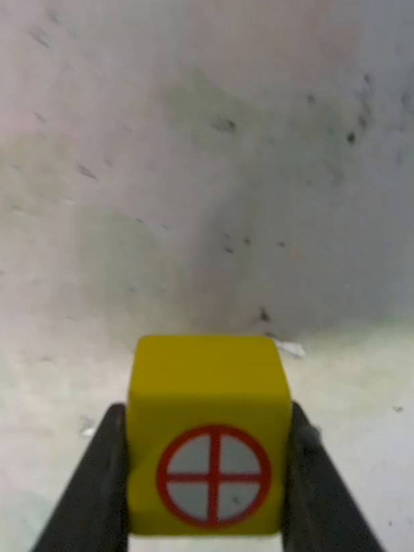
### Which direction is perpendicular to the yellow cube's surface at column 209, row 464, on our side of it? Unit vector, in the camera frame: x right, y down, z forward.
x=0.04, y=0.35, z=-0.94

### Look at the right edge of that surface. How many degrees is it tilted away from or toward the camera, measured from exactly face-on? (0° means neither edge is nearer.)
3 deg away

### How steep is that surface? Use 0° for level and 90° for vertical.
2 deg

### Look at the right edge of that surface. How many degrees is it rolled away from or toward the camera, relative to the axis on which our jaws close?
1 deg away

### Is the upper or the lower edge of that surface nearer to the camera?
upper

